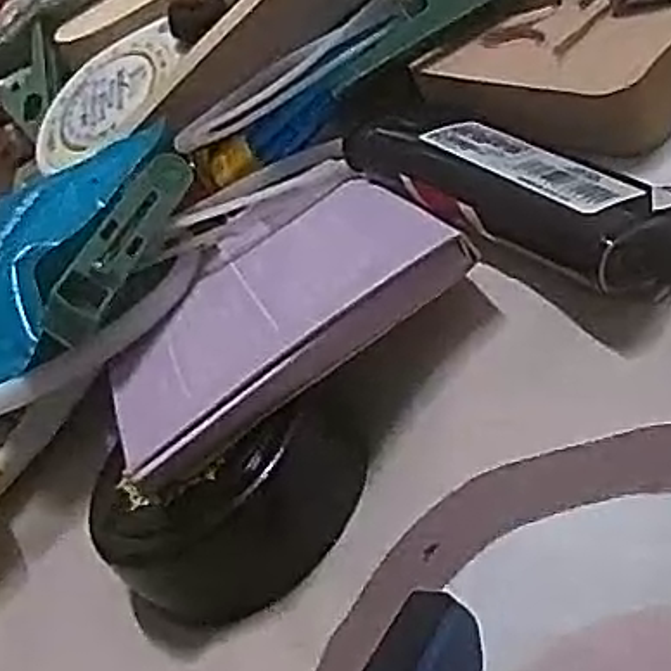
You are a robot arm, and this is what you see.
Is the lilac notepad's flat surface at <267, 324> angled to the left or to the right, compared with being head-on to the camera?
left

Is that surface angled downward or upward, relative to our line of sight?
up

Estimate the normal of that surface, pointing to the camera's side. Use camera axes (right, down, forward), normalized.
(-0.51, -0.77, -0.39)

